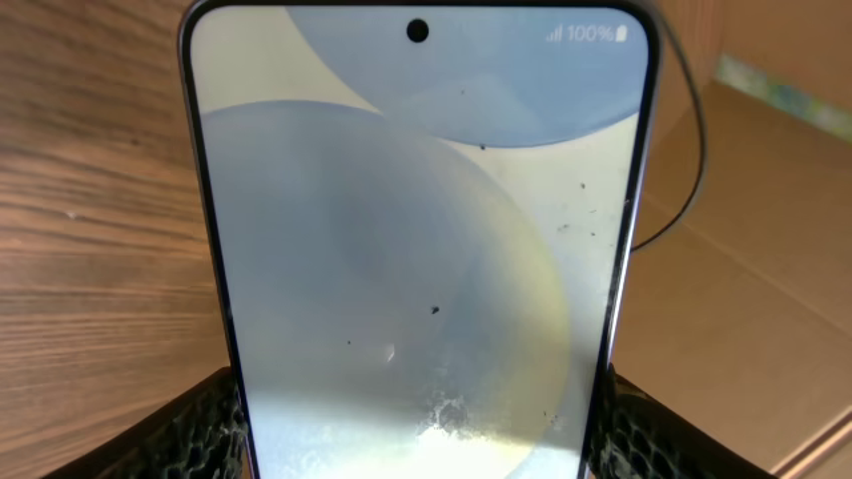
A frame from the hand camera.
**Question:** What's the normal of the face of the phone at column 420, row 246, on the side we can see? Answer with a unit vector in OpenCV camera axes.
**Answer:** [-0.02, 0.34, -0.94]

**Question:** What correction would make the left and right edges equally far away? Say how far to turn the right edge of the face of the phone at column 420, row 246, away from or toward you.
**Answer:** turn it away from me by 2 degrees

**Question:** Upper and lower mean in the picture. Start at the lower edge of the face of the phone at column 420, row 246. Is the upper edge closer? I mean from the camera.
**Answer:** yes

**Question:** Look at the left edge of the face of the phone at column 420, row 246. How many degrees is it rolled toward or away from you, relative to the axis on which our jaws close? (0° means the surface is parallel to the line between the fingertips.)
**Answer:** away by 1 degree

